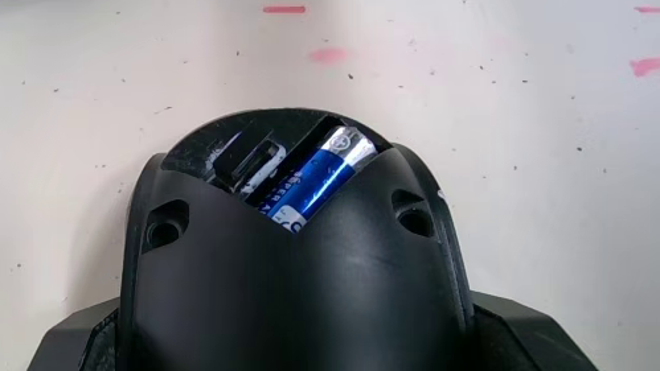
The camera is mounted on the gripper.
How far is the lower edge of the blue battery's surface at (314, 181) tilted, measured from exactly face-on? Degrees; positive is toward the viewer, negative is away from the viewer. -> 48
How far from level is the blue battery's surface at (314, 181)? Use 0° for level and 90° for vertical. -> 15°
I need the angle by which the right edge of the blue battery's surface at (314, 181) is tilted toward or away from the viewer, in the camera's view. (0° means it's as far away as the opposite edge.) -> 5° away from the viewer
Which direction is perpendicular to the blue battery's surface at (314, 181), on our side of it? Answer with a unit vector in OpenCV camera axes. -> [0.08, -0.73, -0.67]
